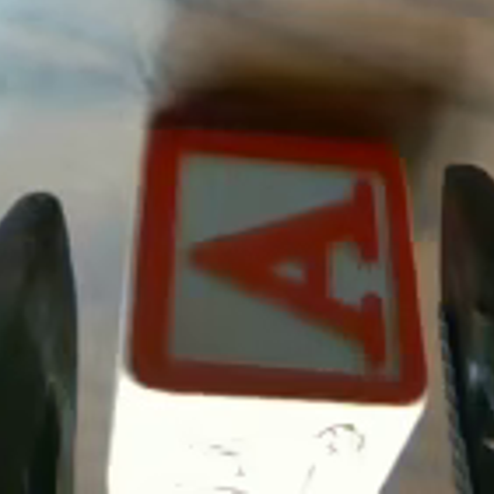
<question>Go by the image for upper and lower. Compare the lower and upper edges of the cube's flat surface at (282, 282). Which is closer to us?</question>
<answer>lower</answer>
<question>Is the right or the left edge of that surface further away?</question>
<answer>right</answer>
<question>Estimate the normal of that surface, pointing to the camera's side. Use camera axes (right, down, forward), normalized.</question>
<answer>[0.17, -0.57, -0.81]</answer>
